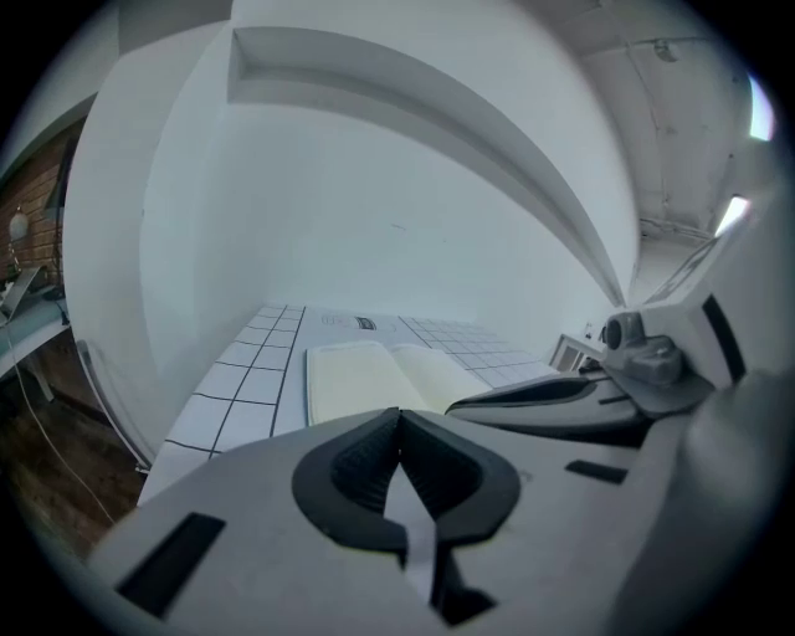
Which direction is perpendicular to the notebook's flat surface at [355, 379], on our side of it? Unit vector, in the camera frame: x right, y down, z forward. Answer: x=0.21, y=-0.94, z=-0.28
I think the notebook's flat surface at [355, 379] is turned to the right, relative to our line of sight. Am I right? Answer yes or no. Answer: Yes
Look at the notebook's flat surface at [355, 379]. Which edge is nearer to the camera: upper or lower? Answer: Lower
